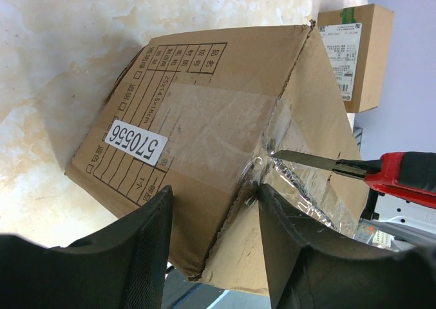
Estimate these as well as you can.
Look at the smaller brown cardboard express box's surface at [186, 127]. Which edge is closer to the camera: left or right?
the right edge
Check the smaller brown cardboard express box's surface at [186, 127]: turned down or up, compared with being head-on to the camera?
up
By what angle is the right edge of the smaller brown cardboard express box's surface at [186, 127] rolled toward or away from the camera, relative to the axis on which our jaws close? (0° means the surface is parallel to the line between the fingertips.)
toward the camera by 34°
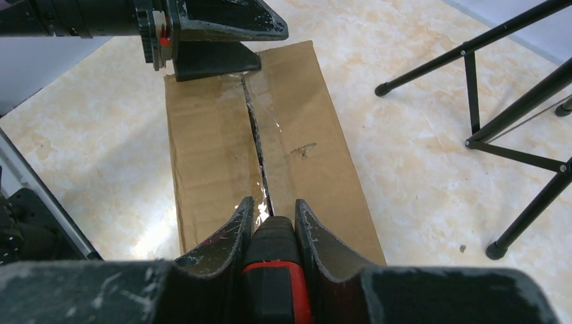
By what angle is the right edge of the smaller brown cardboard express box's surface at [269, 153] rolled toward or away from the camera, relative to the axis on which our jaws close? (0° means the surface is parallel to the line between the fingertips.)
toward the camera by 3°
